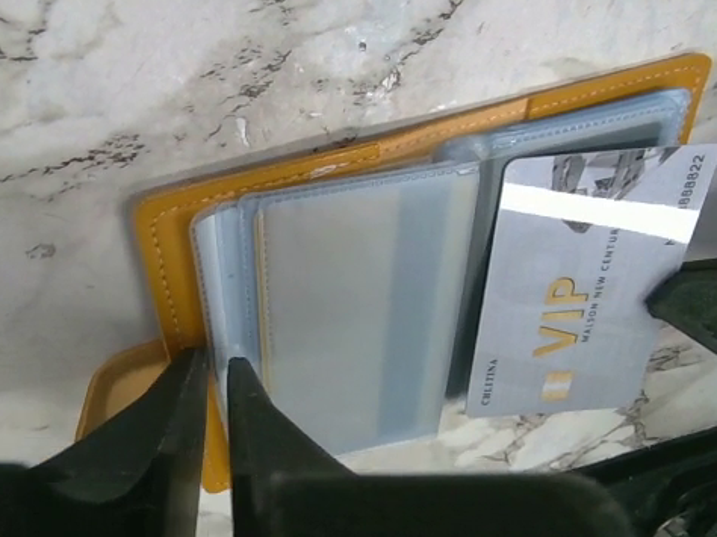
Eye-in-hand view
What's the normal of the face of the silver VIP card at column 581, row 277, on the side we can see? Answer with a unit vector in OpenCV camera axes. (0.24, 0.51, -0.82)
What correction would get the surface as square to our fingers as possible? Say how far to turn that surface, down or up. turn it 17° down
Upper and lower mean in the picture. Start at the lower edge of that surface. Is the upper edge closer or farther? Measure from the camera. closer
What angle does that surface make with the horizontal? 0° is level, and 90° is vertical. 14°
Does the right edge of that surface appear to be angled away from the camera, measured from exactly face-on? yes
